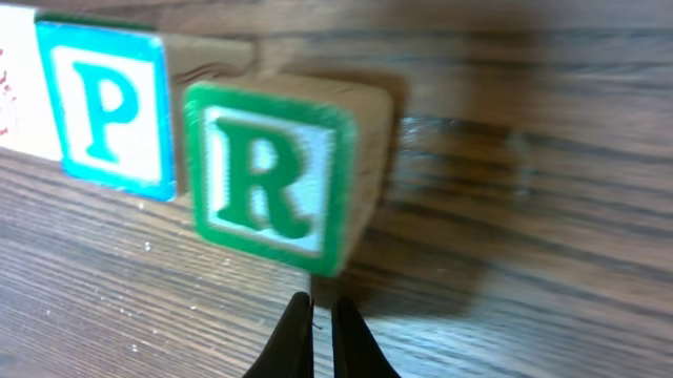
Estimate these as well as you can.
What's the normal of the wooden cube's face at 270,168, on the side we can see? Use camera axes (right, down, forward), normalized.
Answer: [-0.28, 0.33, -0.90]
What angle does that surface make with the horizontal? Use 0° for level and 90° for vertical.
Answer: 2°
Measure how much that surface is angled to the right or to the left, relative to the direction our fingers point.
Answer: 17° to the left
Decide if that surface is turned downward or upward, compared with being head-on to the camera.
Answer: downward
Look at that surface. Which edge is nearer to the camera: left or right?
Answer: the right edge
